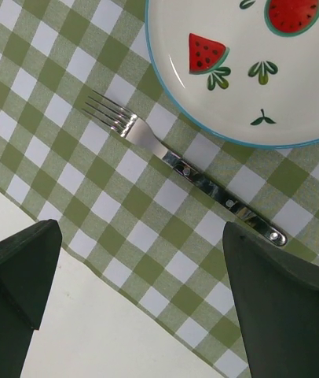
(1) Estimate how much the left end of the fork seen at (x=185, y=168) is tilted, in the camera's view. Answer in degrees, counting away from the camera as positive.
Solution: 9
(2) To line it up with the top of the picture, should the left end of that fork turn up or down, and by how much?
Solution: turn it down by 37°
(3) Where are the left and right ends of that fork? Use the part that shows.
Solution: (x=89, y=95) and (x=285, y=244)
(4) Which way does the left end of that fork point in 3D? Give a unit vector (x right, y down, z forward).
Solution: x=-0.77, y=-0.61, z=0.16
